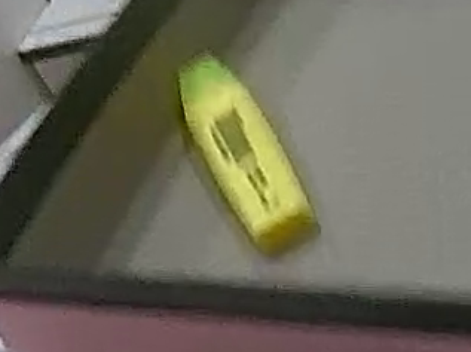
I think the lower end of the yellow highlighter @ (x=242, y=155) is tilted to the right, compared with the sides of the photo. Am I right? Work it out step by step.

Ends: lower (x=293, y=250); upper (x=193, y=60)
Result: Yes

